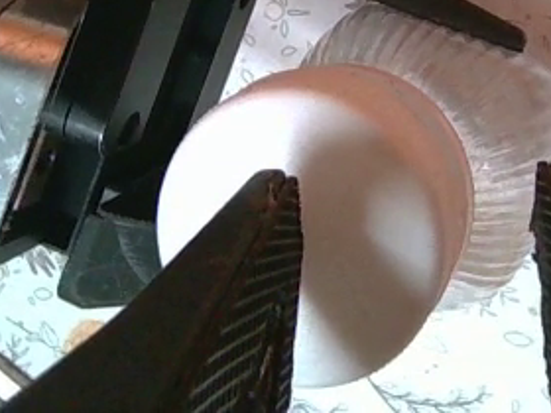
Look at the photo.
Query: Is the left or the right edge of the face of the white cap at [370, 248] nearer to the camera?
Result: the right edge
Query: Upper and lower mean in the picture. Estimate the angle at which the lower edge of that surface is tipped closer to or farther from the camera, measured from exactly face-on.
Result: farther from the camera by 20 deg
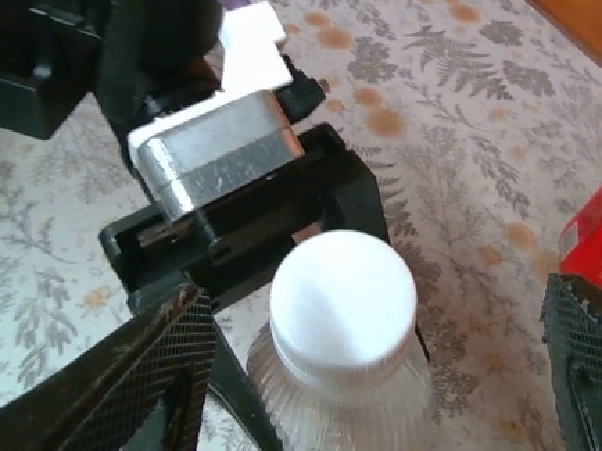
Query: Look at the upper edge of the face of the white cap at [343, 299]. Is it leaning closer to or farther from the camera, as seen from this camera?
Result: farther from the camera
